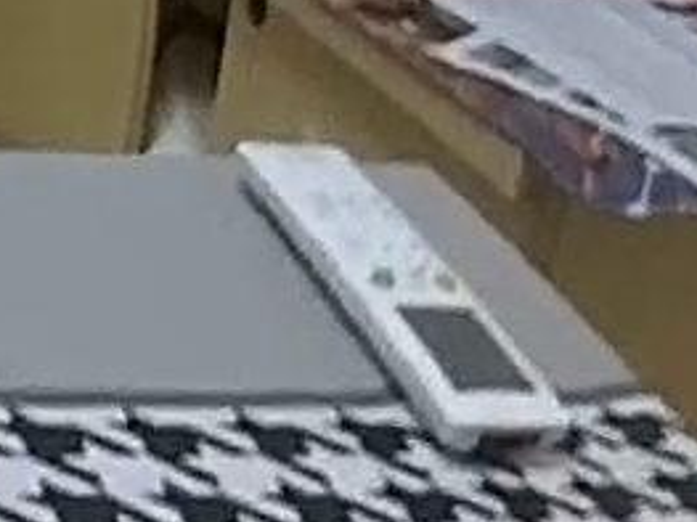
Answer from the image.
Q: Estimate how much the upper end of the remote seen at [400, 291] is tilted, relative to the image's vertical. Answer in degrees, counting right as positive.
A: -40
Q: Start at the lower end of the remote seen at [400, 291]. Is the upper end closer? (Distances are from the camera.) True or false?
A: false
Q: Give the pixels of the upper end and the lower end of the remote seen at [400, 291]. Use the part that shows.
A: [256, 127] and [535, 460]
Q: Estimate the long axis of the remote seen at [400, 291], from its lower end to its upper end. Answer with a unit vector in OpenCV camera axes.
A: [-0.43, -0.47, 0.77]
